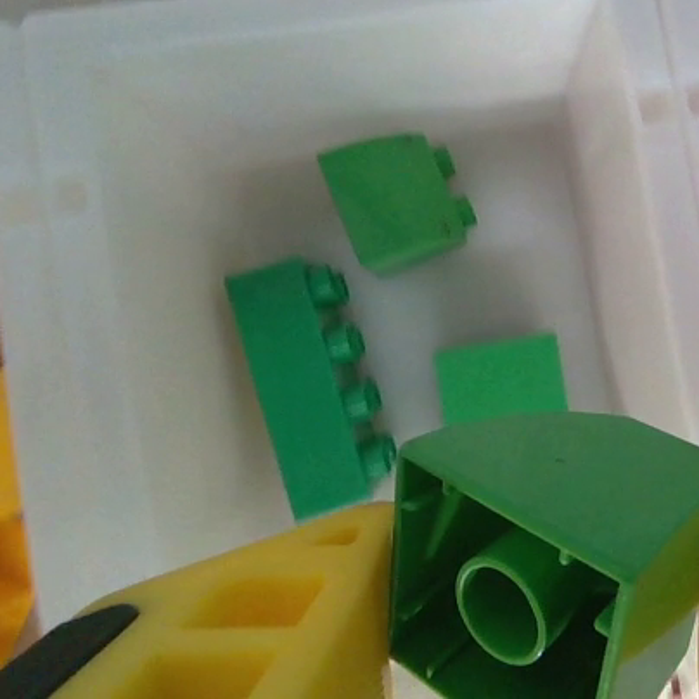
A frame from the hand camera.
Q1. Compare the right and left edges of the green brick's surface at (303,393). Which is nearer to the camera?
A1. Right

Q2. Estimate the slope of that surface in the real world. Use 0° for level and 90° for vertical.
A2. 1°

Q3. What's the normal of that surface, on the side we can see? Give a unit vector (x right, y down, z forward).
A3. x=-0.17, y=0.02, z=-0.99

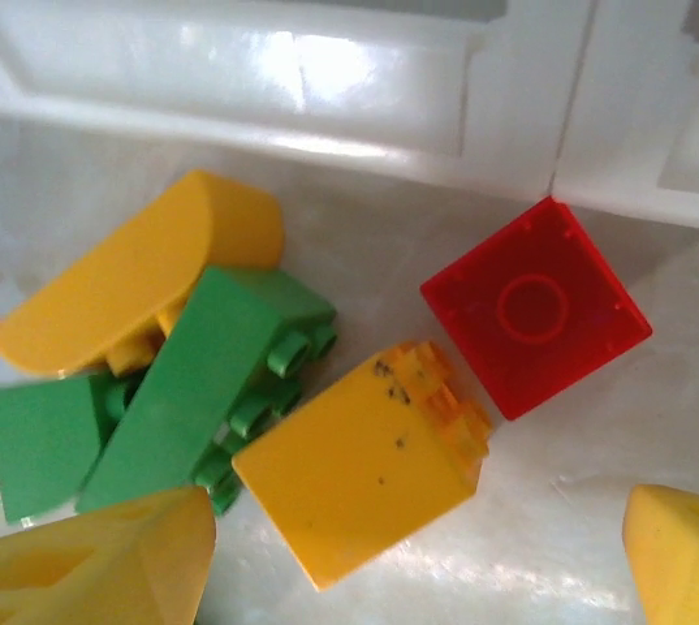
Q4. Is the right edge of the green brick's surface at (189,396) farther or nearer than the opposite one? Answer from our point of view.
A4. Nearer

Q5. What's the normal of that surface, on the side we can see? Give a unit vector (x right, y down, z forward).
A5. x=-0.30, y=0.06, z=-0.95

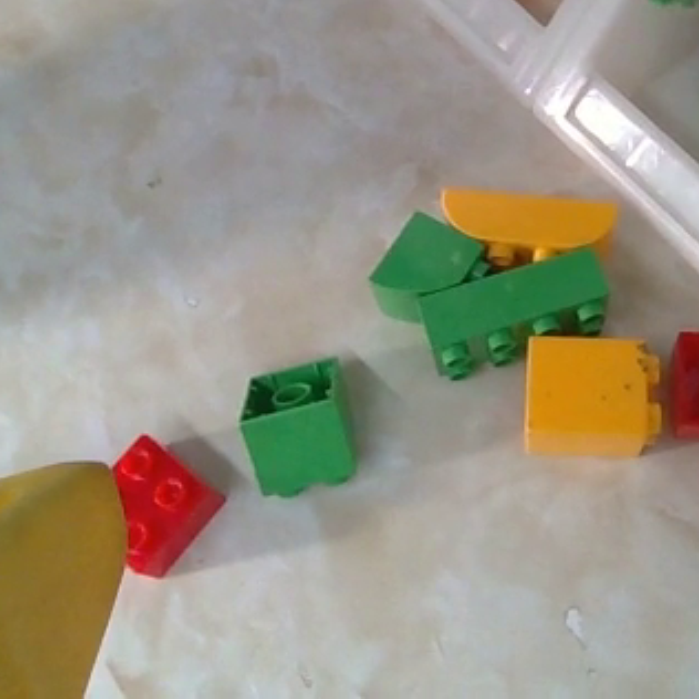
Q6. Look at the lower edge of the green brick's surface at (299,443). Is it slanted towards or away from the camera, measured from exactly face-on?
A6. Away

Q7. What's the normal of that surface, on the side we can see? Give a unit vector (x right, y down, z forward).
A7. x=0.01, y=0.41, z=-0.91

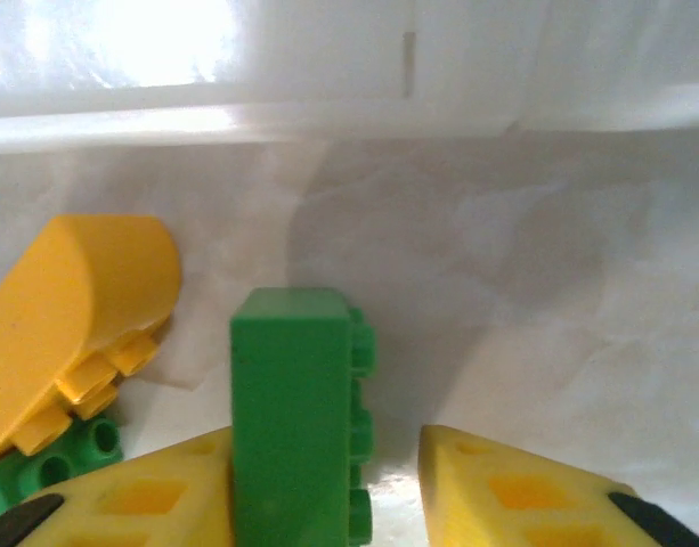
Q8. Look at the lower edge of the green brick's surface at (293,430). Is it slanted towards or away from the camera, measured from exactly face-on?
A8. Away

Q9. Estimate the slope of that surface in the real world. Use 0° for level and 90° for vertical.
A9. 9°

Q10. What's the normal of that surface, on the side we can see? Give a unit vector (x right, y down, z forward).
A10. x=0.04, y=0.10, z=-0.99

